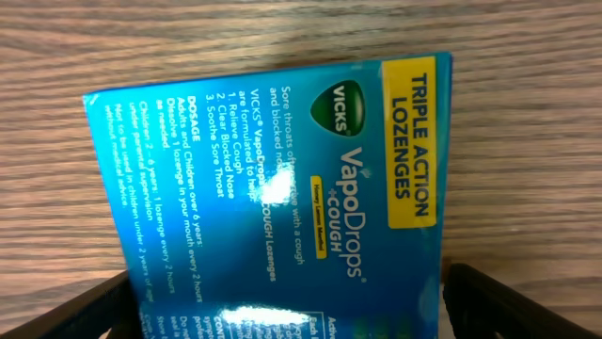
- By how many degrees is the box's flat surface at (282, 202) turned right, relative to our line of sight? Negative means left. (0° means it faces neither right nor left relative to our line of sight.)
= -9
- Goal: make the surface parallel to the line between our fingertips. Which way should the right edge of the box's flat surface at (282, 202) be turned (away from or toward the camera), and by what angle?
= Turn it away from the camera by 5°.
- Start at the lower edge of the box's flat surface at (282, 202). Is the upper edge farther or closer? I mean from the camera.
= Closer.
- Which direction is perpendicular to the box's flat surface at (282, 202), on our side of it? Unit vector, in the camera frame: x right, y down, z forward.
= (-0.09, 0.21, -0.97)
